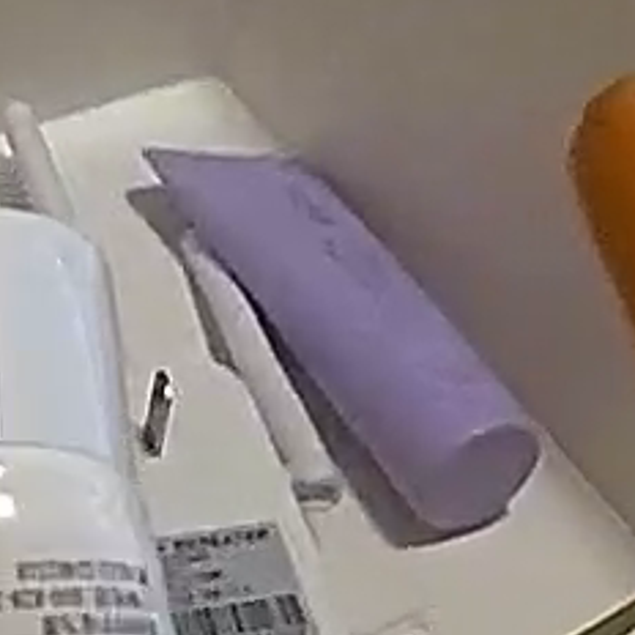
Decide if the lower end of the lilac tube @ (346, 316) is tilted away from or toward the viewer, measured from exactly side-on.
Toward
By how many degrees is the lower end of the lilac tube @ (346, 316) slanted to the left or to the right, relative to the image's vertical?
Right by 40 degrees
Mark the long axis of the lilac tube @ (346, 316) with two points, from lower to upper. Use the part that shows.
(506, 508) and (185, 125)
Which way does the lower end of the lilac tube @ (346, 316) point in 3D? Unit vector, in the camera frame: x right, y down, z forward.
(0.50, 0.61, -0.62)
